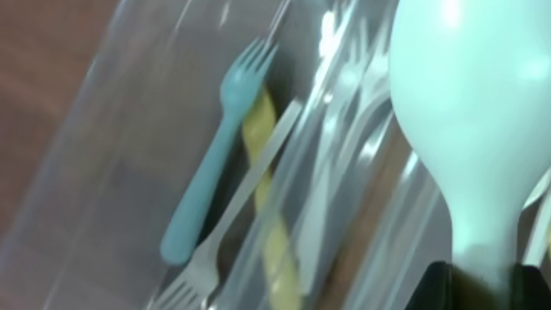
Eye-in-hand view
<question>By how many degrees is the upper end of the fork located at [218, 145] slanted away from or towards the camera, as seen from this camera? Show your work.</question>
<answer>Ends: upper [262, 39]; lower [170, 263]
Axis, lower to upper (right, down, forward): x=0.34, y=-0.91, z=-0.25
Result: 16 degrees towards the camera</answer>
